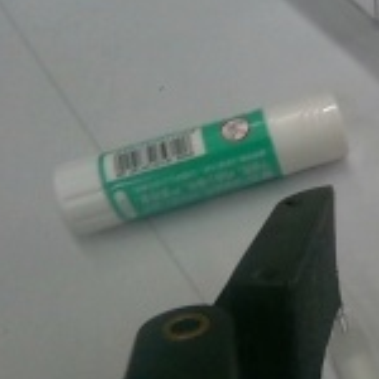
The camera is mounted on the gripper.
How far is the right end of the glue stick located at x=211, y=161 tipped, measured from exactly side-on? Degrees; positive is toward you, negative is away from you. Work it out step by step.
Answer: Ends: right x=343, y=124; left x=59, y=203
Axis, left to right (right, down, forward): [0.94, -0.29, -0.16]
Result: 7
